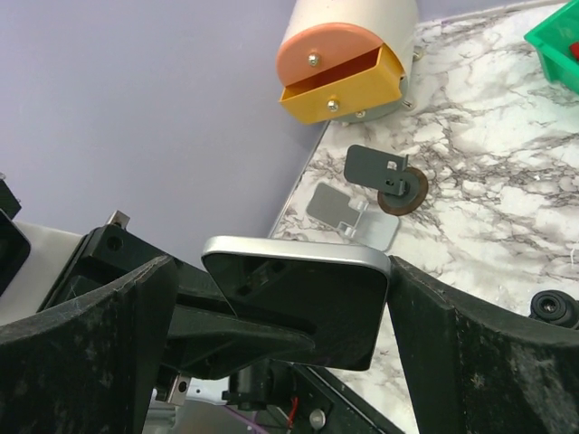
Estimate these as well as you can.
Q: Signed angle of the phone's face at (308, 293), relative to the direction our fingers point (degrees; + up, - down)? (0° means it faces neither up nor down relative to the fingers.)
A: -1
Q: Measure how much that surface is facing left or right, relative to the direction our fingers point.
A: 9 deg left
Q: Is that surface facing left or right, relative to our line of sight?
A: left
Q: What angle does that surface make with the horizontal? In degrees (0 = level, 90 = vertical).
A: 77 deg
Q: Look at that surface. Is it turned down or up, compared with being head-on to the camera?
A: down
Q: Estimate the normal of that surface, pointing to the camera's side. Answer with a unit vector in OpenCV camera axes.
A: (-0.16, 0.76, -0.63)
